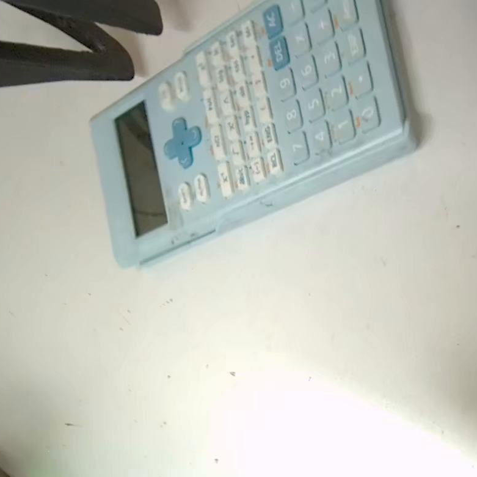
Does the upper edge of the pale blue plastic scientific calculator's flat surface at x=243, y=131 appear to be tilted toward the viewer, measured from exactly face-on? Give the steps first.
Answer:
Normal (right, down, forward): x=-0.62, y=-0.15, z=-0.77
Result: nope
